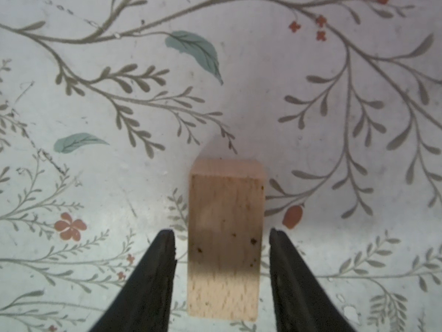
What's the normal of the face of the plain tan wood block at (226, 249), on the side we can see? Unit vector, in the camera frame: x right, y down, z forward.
(-0.07, 0.40, -0.92)
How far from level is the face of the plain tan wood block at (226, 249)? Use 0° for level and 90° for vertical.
1 degree
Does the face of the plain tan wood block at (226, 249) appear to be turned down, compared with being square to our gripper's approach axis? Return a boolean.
false
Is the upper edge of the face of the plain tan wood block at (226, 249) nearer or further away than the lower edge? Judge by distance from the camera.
nearer
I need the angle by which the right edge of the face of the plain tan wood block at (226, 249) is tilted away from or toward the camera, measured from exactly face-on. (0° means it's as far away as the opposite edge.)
4 degrees toward the camera
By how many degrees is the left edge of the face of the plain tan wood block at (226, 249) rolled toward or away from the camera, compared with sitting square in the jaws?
4 degrees away from the camera
